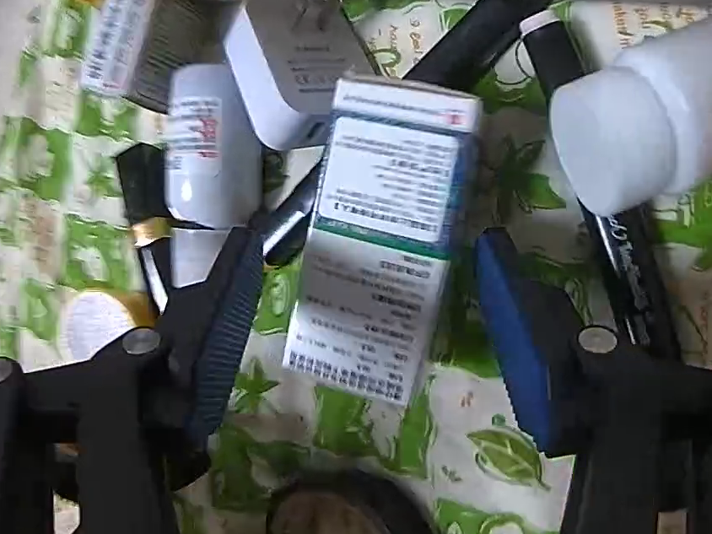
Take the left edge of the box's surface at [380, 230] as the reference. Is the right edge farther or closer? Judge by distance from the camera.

closer

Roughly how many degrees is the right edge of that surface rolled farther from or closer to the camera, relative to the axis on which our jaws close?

closer by 15 degrees

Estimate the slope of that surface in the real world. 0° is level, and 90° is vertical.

15 degrees

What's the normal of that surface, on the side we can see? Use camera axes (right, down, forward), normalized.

[-0.28, 0.16, -0.95]

